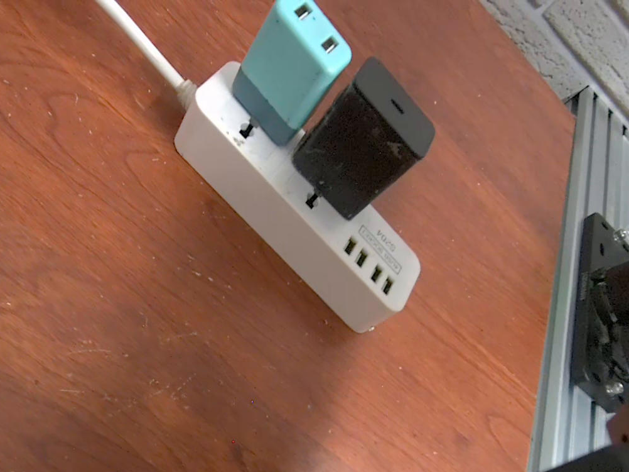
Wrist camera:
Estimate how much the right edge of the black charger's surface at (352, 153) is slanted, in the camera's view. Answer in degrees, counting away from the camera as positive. -14
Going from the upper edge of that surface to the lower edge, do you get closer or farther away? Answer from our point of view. Farther away.
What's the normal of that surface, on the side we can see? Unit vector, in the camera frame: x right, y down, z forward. [-0.29, 0.53, -0.80]
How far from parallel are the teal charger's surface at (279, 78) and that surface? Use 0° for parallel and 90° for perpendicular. 4 degrees.
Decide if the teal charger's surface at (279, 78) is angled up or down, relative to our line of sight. Down.
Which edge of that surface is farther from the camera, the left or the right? The left edge.
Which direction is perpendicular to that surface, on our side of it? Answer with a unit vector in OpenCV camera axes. [-0.34, 0.49, -0.80]
